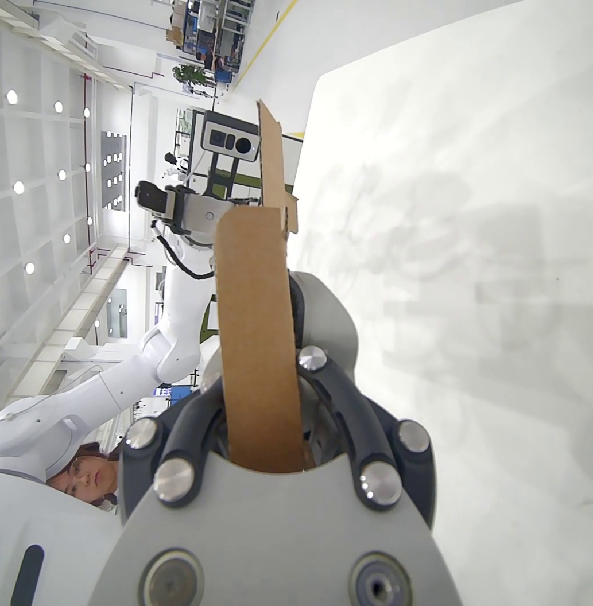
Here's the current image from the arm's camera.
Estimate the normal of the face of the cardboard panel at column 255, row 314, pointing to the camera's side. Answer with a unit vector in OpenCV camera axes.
[0.16, -0.14, -0.98]
